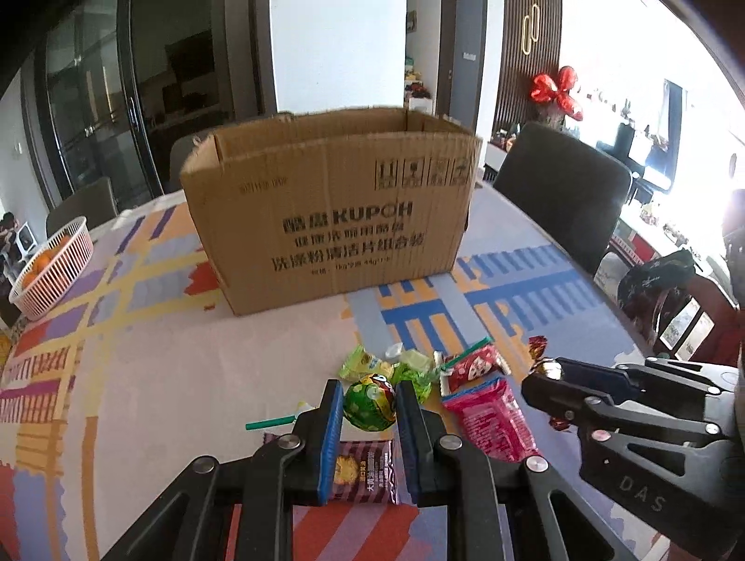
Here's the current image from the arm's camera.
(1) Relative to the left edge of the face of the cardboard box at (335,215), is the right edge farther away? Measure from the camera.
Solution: Yes.
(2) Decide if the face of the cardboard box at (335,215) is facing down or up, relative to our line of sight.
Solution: Down.
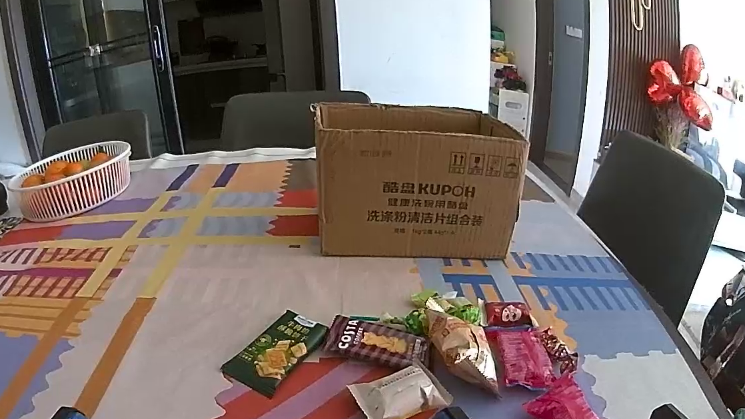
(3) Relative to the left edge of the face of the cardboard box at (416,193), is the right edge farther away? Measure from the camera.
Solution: Yes.
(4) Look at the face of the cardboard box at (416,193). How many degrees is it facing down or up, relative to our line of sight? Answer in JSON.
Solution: {"direction": "down", "degrees": 25}
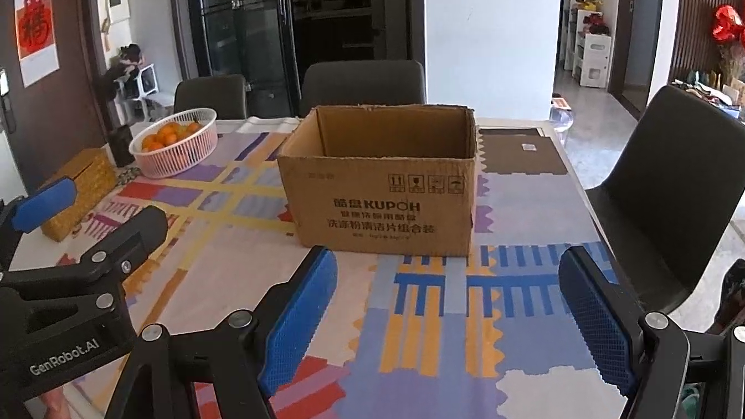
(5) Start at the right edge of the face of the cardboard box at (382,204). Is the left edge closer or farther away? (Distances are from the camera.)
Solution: Farther away.
